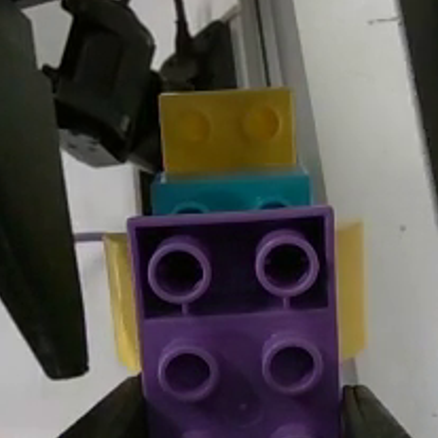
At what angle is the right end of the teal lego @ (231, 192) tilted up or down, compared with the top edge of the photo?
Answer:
4° up
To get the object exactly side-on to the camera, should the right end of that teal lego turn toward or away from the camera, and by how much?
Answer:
turn it 7° toward the camera
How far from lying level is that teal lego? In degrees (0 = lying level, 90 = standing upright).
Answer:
48°
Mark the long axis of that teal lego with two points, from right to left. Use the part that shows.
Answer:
(311, 187) and (150, 197)
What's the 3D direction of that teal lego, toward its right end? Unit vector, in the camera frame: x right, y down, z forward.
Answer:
x=0.99, y=-0.07, z=0.10
